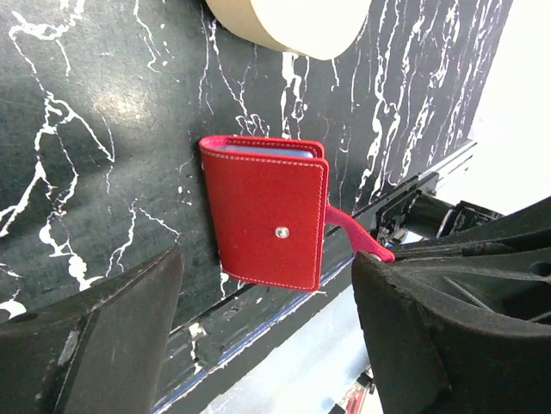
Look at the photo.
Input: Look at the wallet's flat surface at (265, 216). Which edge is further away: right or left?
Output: Left
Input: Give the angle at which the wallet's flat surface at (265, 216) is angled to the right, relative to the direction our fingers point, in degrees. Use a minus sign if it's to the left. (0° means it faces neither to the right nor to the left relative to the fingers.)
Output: -14
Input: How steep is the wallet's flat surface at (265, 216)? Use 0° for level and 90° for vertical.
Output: 59 degrees
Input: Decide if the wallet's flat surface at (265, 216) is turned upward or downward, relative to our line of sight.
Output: Down
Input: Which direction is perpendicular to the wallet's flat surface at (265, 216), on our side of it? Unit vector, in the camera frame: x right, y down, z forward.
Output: (-0.22, 0.56, -0.80)
